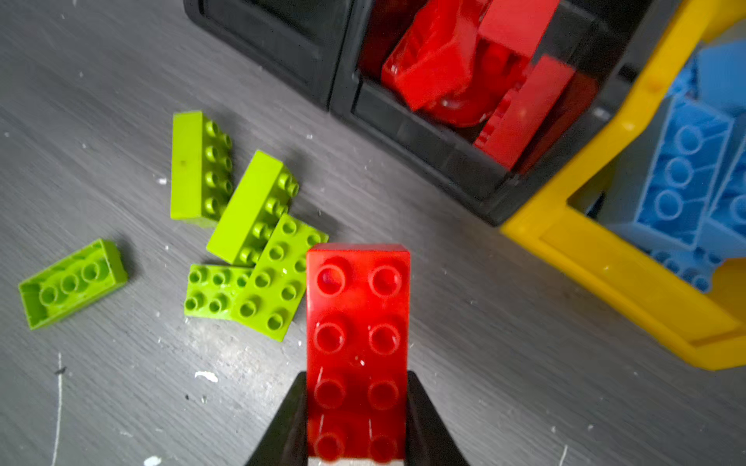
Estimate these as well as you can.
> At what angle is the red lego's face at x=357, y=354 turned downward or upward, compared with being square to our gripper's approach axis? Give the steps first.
Normal (right, down, forward): (0.01, 0.01, -1.00)
Fingers: (-0.06, -0.44, 0.89)
Result: up by 26 degrees
